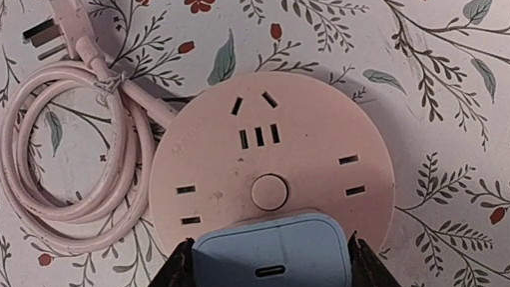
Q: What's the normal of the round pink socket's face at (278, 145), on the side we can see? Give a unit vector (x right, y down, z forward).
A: x=-0.08, y=-0.13, z=-0.99
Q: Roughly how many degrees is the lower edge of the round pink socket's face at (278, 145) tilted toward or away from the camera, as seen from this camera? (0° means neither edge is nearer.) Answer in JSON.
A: {"direction": "toward", "degrees": 7}
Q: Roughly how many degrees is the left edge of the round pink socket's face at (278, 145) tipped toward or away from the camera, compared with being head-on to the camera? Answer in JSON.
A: {"direction": "away", "degrees": 1}
